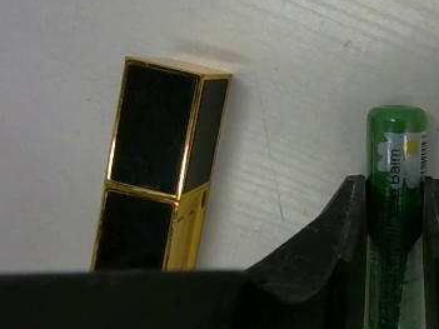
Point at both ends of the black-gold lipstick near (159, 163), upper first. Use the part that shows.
(172, 61) and (147, 270)
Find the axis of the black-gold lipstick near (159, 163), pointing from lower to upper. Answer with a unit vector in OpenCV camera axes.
x=0.11, y=-0.96, z=-0.26
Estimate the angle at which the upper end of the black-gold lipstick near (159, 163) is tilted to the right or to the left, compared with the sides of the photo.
right by 7 degrees
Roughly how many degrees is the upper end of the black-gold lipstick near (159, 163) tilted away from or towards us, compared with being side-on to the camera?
towards by 16 degrees
